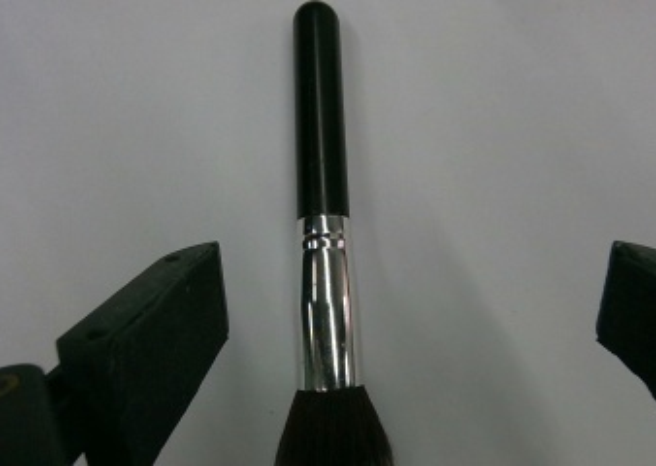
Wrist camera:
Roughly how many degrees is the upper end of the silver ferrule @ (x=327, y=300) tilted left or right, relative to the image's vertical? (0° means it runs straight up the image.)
2 degrees left
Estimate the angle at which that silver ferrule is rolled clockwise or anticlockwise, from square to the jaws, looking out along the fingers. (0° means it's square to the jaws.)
5 degrees anticlockwise
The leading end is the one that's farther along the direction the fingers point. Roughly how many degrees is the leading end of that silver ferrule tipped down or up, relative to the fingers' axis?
59 degrees up
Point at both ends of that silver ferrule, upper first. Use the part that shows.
(x=324, y=216) and (x=331, y=390)
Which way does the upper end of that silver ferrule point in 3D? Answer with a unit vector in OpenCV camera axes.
[-0.04, -0.97, 0.24]
